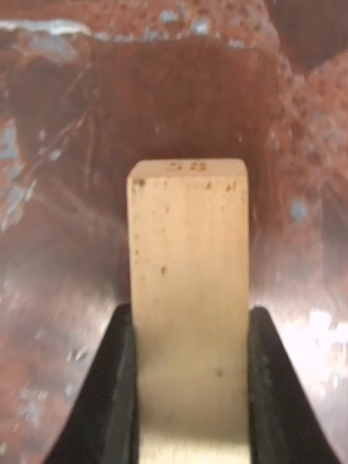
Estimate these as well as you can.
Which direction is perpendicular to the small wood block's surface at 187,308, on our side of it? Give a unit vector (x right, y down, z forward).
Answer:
x=-0.07, y=0.35, z=-0.93
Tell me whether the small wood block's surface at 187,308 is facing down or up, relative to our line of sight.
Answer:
Down.
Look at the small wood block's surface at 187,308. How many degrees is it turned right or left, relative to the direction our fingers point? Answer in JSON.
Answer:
{"direction": "left", "degrees": 1}
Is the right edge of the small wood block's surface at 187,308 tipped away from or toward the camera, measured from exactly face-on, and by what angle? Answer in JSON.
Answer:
{"direction": "toward", "degrees": 2}
